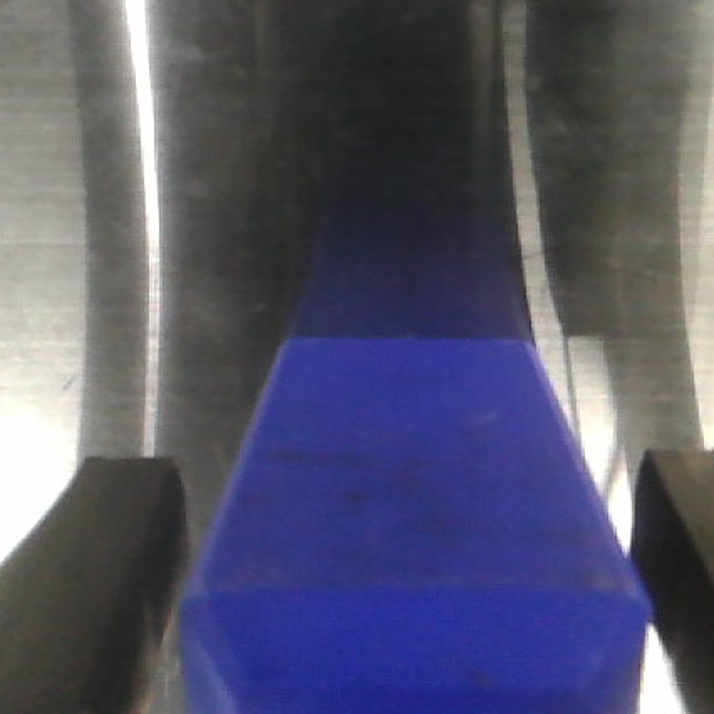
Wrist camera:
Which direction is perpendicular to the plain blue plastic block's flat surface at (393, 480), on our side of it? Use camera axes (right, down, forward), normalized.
x=-0.02, y=-0.93, z=-0.37
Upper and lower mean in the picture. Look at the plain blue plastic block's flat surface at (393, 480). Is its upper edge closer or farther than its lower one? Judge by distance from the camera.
farther
